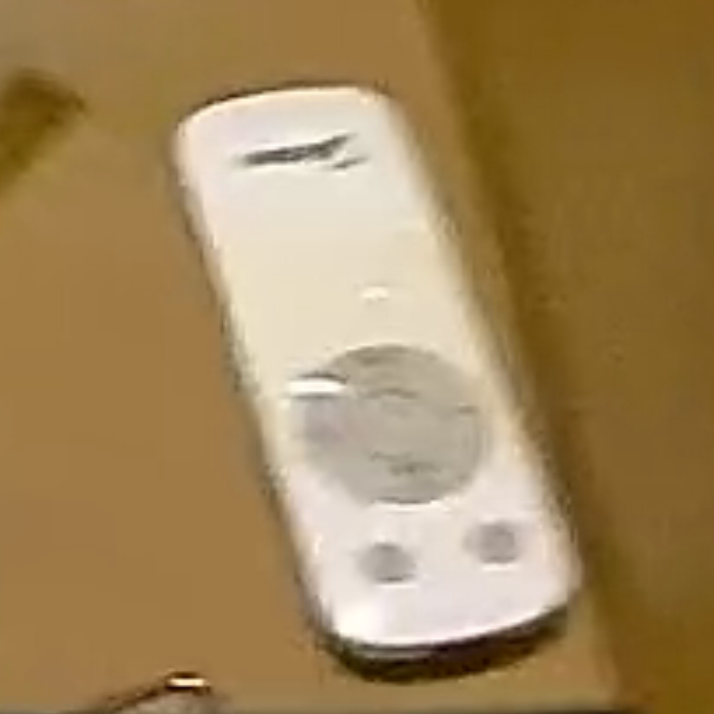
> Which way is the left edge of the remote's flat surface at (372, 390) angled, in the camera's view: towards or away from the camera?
towards the camera
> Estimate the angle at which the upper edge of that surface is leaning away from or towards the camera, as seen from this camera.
34 deg away from the camera
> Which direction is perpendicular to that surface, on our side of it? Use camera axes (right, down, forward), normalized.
(0.12, -0.57, -0.82)
